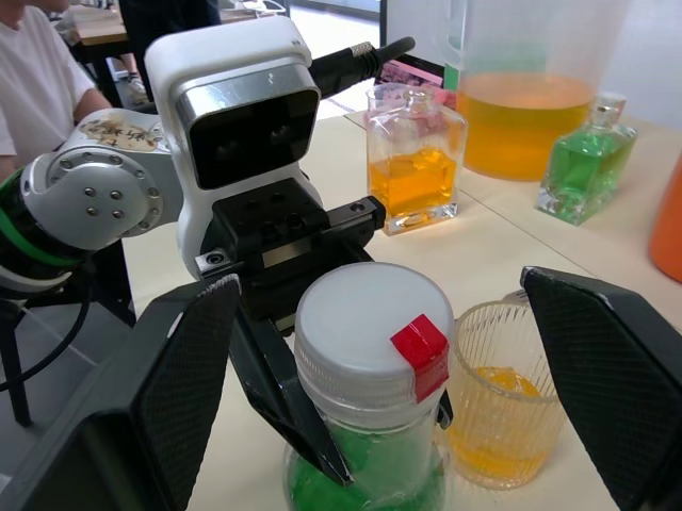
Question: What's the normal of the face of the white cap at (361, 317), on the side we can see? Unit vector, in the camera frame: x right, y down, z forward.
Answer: x=-0.06, y=-0.78, z=-0.62

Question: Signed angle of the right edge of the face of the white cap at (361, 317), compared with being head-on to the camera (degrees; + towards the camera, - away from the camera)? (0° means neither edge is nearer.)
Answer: 2

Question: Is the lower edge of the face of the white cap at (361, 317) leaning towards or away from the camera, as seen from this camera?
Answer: Towards.

